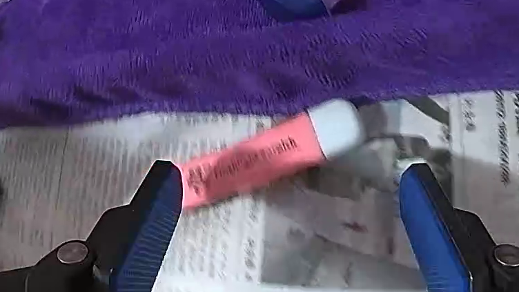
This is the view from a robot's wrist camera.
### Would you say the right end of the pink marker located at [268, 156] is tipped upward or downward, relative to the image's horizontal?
upward

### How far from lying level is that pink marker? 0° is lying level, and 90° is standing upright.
1 deg

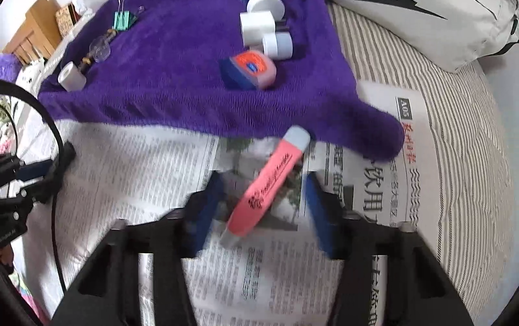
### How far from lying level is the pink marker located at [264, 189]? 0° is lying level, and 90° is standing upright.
5 deg

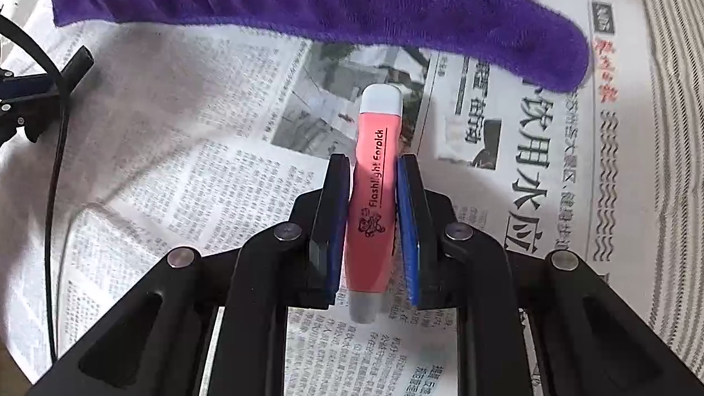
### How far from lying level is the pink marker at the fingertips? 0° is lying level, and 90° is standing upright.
2 deg

